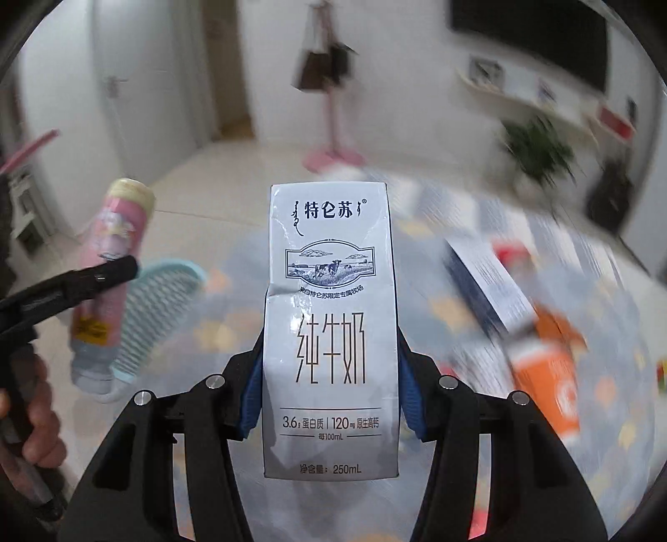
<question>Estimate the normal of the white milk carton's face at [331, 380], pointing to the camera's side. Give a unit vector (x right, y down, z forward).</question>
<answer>(-0.01, -0.36, -0.93)</answer>
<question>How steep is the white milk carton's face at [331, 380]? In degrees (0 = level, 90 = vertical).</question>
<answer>22°</answer>
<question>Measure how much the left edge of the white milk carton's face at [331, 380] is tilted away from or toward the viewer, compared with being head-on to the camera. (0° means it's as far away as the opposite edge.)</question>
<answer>away by 1°</answer>
